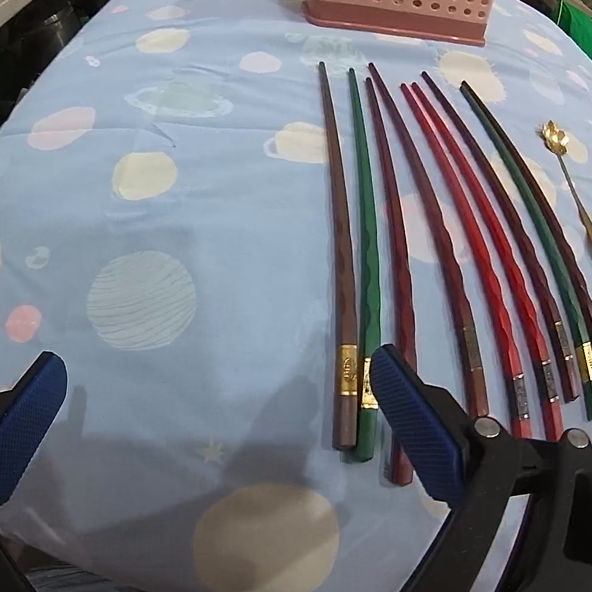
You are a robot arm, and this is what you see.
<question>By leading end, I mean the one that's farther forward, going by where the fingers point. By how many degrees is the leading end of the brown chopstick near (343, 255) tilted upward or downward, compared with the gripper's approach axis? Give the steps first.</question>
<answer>Ends: upper (320, 61); lower (343, 449)
Axis, lower to upper (right, down, forward): (0.02, -0.91, 0.41)
Fingers: (-0.21, -0.40, 0.89)
Result: 43° up</answer>
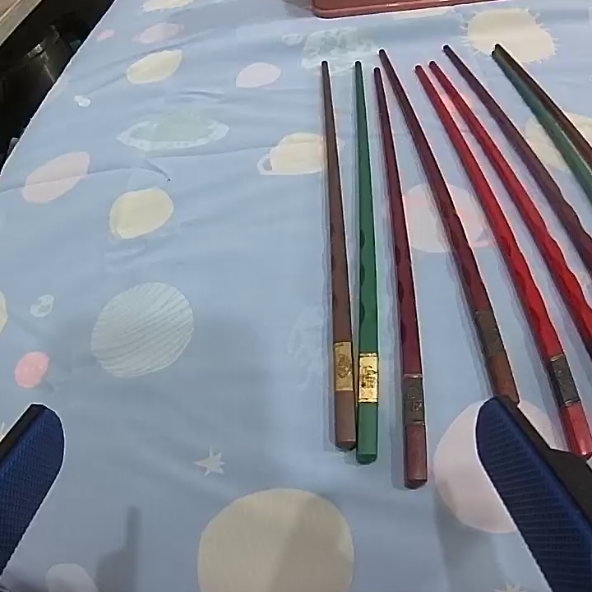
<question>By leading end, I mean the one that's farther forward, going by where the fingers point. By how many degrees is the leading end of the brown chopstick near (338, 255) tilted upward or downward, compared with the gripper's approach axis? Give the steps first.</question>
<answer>Ends: upper (324, 61); lower (345, 449)
Axis, lower to upper (right, down, forward): (0.01, -0.83, 0.55)
Fingers: (-0.07, -0.34, 0.94)
Result: 36° up</answer>
